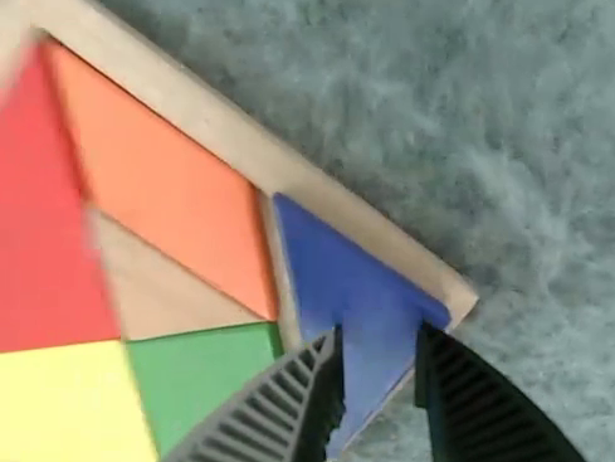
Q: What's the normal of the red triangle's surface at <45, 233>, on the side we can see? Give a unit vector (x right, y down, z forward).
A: (-0.16, 0.25, -0.96)
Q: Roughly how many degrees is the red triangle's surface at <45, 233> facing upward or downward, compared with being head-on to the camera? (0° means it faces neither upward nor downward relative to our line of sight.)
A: 18° down
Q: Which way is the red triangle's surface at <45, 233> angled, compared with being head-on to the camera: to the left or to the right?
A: Left
